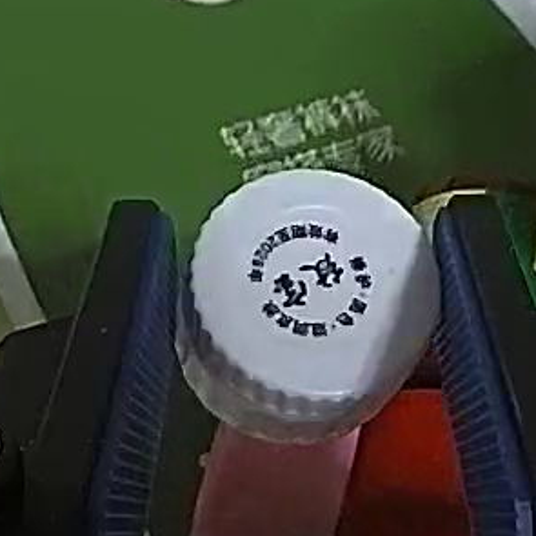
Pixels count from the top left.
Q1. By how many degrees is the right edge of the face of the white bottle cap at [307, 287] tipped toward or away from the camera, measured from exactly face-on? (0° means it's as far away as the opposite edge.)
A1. 4 degrees away from the camera

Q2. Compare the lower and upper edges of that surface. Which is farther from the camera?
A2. the upper edge

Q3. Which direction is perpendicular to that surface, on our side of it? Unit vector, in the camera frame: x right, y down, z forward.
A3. [0.03, -0.42, -0.91]

